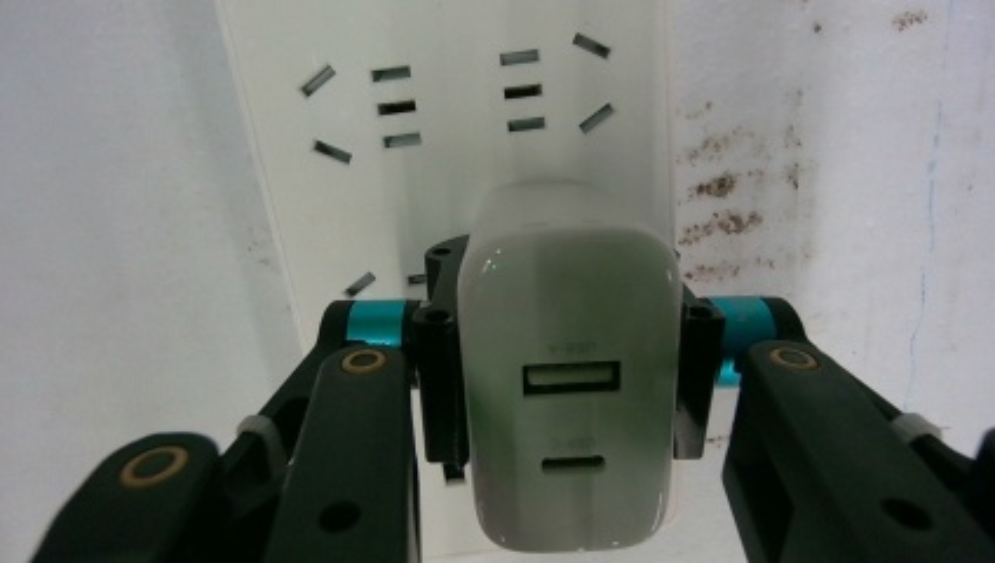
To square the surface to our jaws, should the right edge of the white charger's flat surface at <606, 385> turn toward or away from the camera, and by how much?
Turn it away from the camera by 1 degree
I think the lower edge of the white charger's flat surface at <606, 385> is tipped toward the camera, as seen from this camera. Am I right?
No
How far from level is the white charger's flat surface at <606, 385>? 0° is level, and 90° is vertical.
3 degrees
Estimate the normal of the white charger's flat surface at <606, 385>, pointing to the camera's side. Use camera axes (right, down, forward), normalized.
x=0.00, y=0.28, z=-0.96
